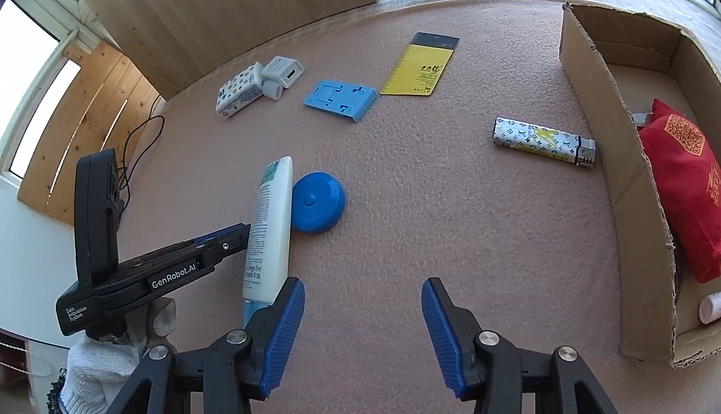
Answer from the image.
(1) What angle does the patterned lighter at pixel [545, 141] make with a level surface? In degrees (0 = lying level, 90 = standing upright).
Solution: 0 degrees
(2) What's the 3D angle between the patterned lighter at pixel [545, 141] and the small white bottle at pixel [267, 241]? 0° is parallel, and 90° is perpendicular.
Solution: 72 degrees
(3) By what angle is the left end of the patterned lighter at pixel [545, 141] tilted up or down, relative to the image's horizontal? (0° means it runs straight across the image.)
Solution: Up by 15 degrees
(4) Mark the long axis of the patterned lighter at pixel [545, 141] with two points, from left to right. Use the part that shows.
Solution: [493, 129] and [595, 156]
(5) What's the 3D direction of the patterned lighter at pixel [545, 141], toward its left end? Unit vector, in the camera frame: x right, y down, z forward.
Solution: [-0.85, -0.24, 0.47]
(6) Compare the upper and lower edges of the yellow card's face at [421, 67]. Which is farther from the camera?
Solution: The upper edge
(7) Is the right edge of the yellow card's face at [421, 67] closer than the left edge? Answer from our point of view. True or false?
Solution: True
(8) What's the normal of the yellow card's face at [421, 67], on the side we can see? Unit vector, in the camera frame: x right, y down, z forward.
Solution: [-0.39, -0.35, -0.85]
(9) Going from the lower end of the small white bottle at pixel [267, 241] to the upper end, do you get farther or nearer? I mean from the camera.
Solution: Farther
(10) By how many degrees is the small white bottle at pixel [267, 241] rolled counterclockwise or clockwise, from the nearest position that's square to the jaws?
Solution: Clockwise by 7 degrees
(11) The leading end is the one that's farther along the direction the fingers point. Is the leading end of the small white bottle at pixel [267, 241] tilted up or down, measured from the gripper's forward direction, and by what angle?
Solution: Up by 56 degrees
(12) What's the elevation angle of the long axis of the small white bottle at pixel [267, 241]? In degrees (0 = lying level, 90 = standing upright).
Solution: 0 degrees
